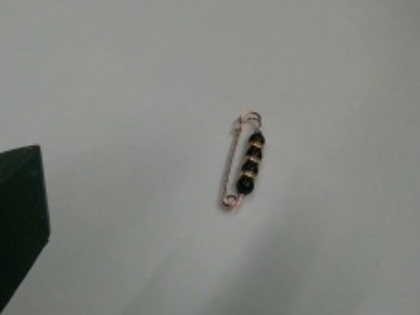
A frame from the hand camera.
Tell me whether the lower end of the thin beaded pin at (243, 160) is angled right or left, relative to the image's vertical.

left

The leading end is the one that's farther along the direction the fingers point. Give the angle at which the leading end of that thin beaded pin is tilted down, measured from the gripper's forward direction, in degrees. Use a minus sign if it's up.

-30

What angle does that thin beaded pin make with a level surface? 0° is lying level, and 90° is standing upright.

0 deg

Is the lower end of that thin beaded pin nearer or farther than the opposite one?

nearer

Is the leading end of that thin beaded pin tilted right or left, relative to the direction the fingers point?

right

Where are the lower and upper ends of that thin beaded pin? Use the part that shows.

(232, 210) and (254, 111)

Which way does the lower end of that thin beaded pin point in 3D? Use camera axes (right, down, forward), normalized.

(-0.22, 0.75, -0.62)

